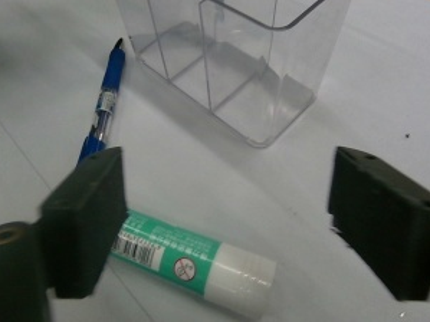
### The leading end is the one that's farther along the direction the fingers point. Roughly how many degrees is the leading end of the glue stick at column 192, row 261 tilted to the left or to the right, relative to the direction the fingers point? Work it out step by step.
Ends: left column 119, row 231; right column 269, row 293
Axis, right to left (right, down, forward): (-0.93, -0.31, 0.18)
Fingers: (-0.05, -0.34, 0.94)
Result: 71 degrees to the left

